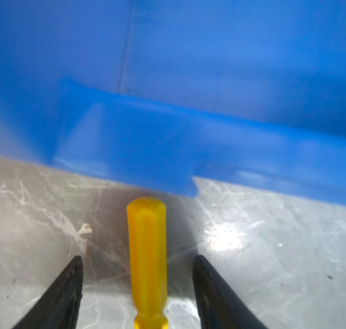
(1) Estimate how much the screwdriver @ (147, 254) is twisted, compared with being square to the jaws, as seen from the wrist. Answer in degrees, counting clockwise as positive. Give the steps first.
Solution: Ends: upper (145, 196); lower (149, 328)
Axis, lower to upper (right, down, forward): (-0.01, -0.98, -0.19)
Fingers: (-0.16, -0.46, 0.87)
Result: -2
